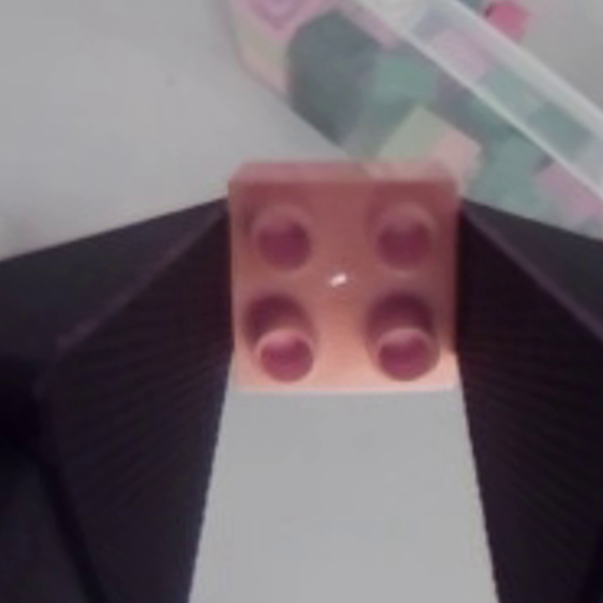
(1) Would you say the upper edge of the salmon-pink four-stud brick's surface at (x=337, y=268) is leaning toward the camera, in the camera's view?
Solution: yep
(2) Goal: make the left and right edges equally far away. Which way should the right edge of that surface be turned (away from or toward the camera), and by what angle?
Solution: 0 degrees
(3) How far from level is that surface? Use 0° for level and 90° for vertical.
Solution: 37 degrees
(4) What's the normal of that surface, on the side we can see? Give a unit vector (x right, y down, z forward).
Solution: (-0.05, 0.34, -0.94)
